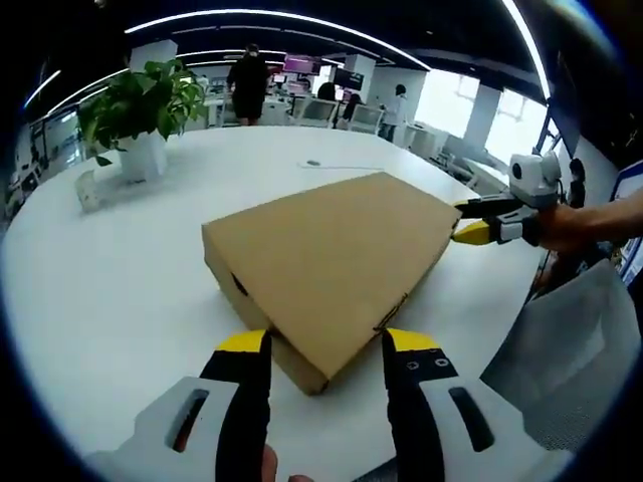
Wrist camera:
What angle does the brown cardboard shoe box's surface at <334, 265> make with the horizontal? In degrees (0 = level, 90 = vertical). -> 1°
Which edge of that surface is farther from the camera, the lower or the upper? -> upper
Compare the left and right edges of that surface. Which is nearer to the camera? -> left
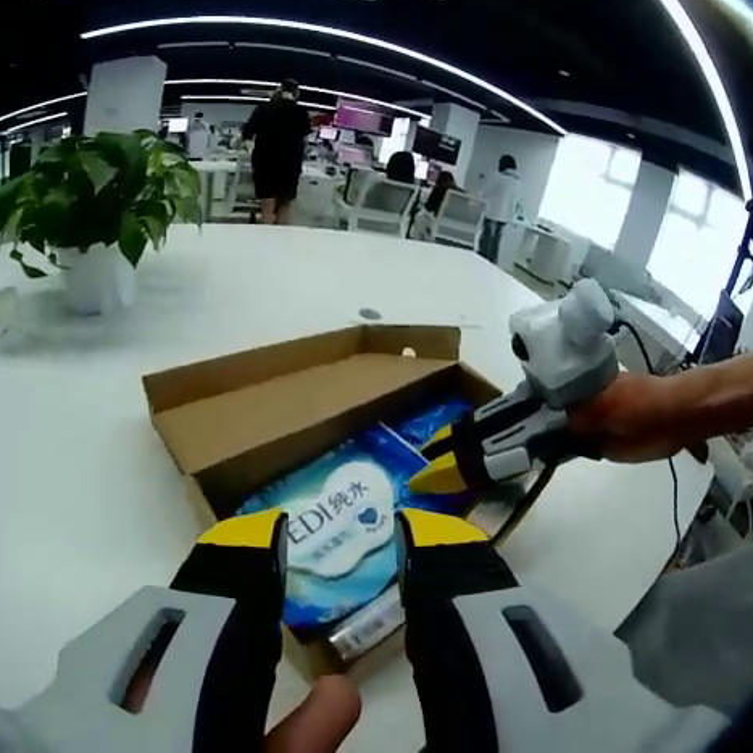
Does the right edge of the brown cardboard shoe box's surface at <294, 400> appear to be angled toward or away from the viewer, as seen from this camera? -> toward
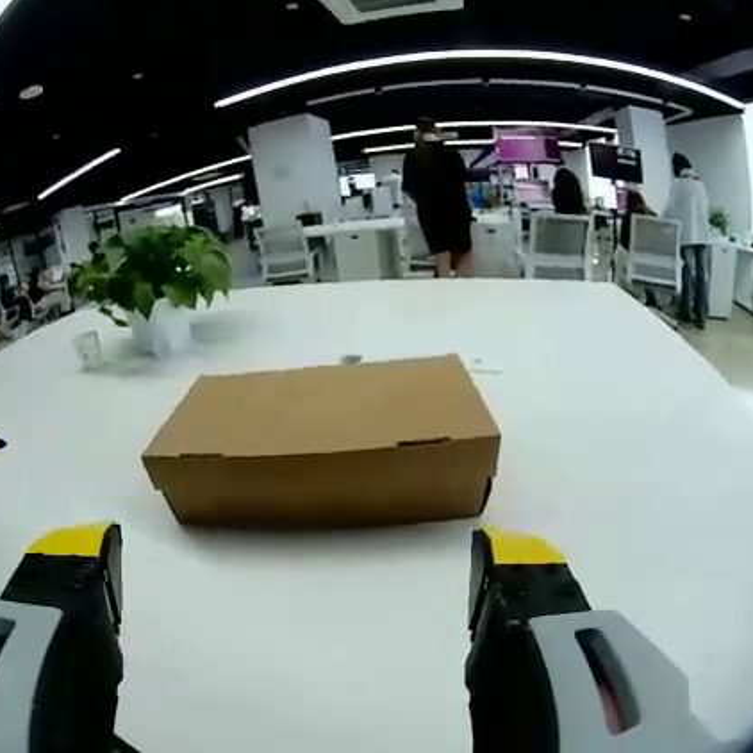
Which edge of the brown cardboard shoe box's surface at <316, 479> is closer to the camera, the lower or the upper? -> upper
